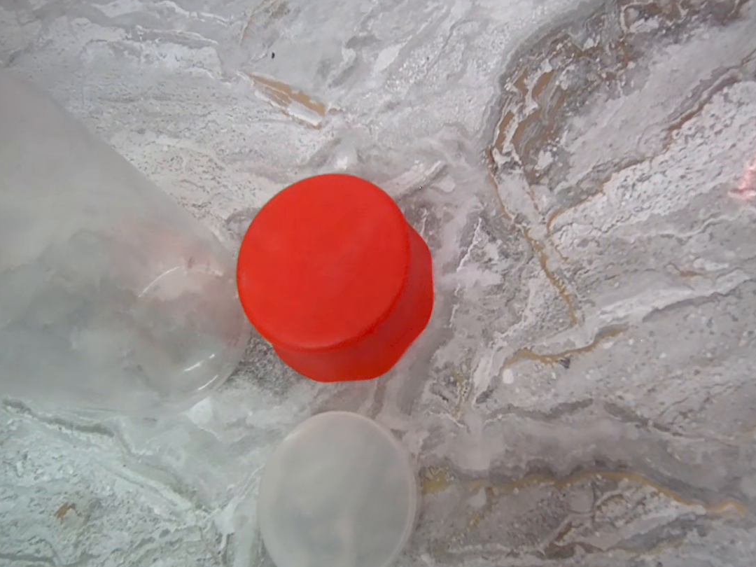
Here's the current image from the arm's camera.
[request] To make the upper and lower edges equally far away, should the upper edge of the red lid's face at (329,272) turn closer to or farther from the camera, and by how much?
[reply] turn it closer to the camera by 24°
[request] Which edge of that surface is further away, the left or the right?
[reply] left
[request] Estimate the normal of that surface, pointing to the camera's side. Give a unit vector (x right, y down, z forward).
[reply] (-0.23, -0.38, -0.90)
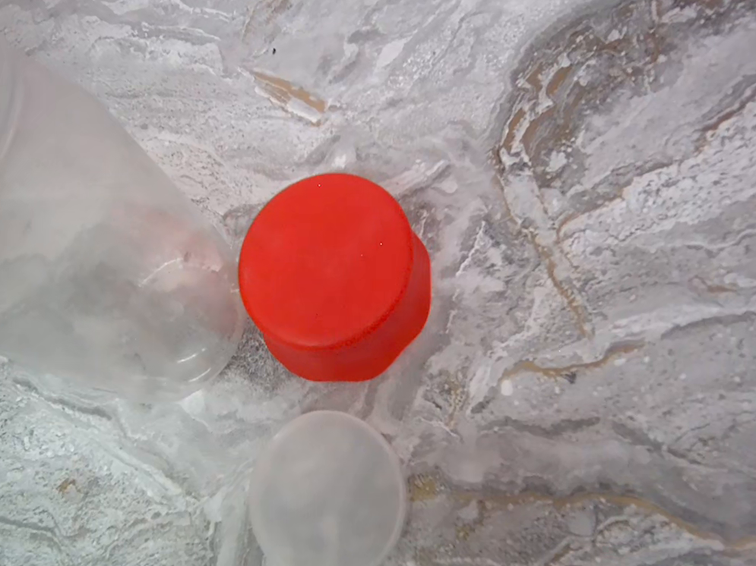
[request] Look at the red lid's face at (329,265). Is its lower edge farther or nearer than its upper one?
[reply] nearer
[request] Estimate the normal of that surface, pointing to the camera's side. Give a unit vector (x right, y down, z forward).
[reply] (-0.15, -0.40, -0.91)
